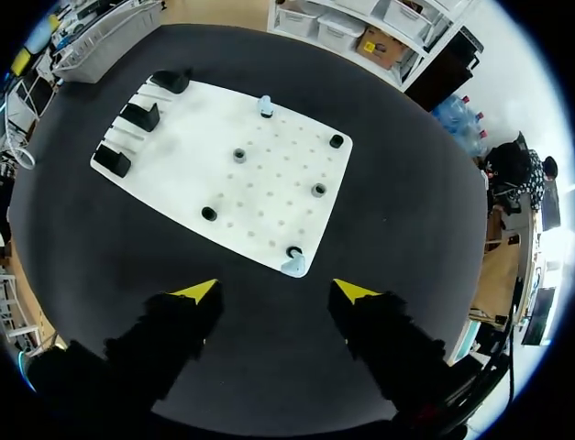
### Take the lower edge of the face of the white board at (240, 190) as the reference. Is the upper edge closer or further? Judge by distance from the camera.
further

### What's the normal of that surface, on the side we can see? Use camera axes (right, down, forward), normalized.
[0.15, -0.13, -0.98]

